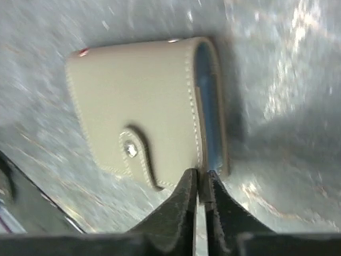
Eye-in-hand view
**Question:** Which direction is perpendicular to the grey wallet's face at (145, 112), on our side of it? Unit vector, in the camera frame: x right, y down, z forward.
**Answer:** (-0.67, 0.32, -0.67)

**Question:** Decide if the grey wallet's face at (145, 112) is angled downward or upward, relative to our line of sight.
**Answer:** down

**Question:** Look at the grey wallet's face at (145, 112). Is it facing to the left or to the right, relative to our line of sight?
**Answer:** left

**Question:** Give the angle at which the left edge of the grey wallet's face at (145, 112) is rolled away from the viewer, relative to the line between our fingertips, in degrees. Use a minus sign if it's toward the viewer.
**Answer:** 37

